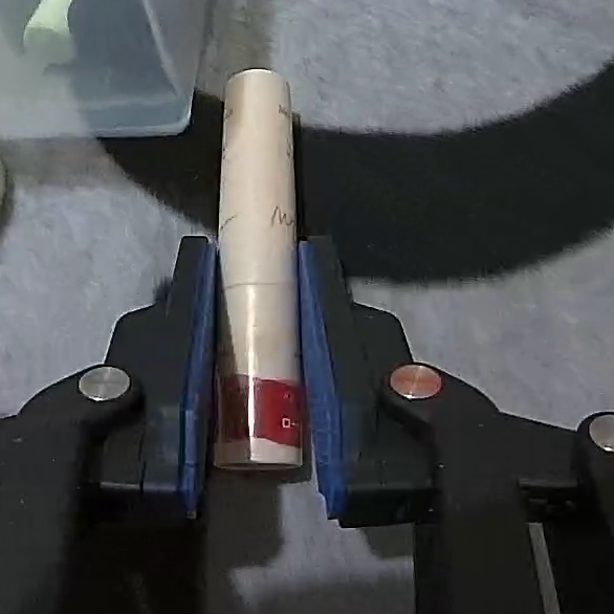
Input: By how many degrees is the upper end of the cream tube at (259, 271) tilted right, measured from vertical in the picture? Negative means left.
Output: -1
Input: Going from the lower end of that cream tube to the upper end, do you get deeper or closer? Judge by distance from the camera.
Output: deeper
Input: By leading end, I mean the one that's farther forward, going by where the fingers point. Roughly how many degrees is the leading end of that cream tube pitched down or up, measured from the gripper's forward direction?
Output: 36° up
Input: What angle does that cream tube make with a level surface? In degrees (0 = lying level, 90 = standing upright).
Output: 2°
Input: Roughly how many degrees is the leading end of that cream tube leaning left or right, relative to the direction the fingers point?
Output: 1° left
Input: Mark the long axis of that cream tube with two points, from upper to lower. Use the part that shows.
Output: (255, 69) and (262, 470)
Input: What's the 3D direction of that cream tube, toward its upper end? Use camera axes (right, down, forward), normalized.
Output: [-0.05, -0.93, 0.36]
